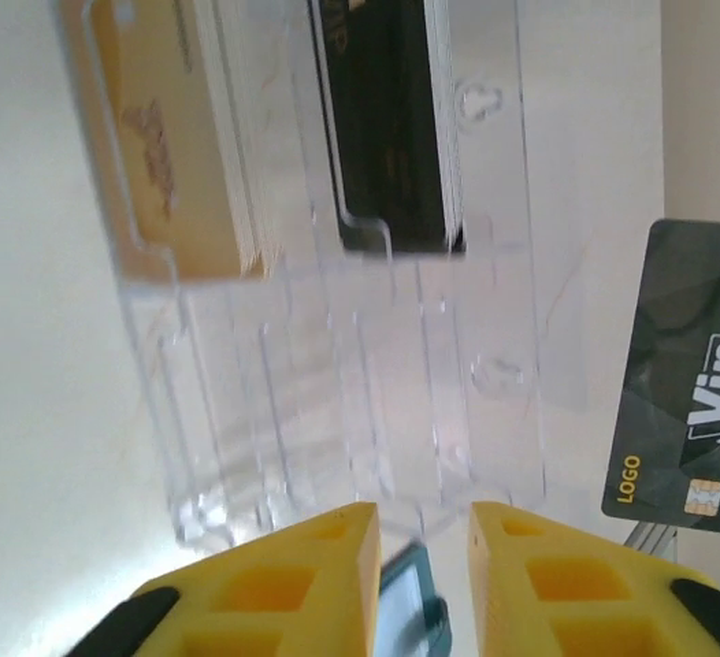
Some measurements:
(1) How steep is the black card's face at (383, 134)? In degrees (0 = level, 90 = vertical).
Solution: 79 degrees.
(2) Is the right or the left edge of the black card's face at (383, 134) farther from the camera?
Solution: Left.
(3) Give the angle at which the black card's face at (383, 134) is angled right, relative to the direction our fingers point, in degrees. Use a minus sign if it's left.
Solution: -30
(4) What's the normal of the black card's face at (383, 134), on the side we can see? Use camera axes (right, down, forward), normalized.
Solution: [-0.59, 0.25, -0.77]
